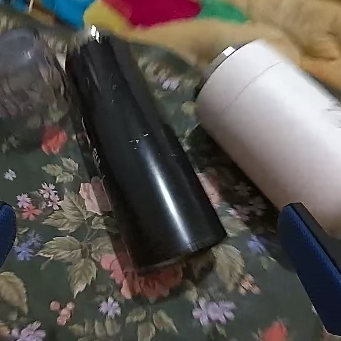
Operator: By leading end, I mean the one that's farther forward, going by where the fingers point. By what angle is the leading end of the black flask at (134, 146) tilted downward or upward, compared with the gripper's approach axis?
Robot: up by 41 deg
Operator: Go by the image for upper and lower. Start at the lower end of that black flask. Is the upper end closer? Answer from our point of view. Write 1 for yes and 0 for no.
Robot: 0
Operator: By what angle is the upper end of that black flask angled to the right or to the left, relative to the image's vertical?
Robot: left by 24 deg
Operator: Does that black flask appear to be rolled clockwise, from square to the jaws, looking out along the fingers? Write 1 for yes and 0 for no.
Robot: 0
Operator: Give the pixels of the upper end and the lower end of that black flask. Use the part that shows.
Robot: (85, 33) and (184, 259)
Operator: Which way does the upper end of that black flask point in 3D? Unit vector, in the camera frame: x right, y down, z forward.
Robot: (-0.41, -0.84, 0.35)
